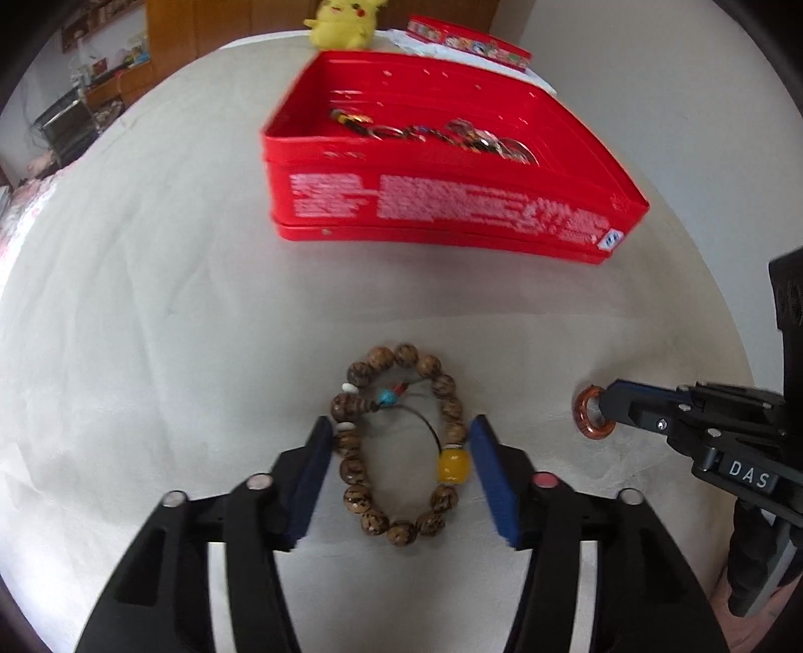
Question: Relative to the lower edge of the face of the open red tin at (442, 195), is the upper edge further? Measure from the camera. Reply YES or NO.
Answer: NO

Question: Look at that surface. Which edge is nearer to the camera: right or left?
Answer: The left edge

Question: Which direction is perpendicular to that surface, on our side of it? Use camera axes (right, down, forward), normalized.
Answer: (0.09, 0.88, -0.48)

